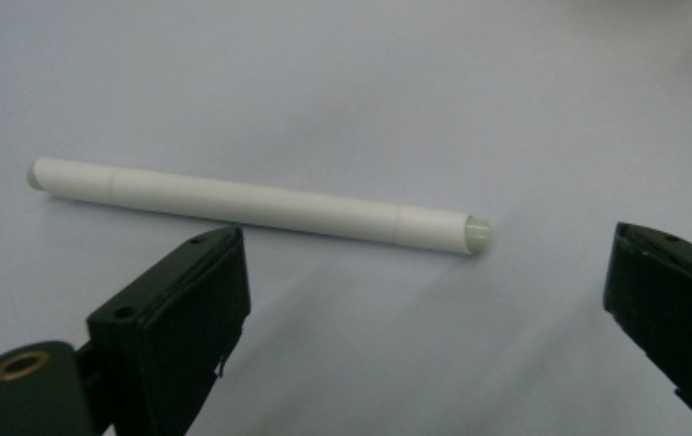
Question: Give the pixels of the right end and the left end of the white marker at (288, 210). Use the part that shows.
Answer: (488, 239) and (28, 172)

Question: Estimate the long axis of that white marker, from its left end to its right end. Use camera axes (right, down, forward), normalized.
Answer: x=0.98, y=0.14, z=-0.15

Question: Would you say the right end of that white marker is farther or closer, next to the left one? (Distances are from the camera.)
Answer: Closer.

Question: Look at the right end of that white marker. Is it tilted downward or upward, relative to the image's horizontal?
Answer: Downward.

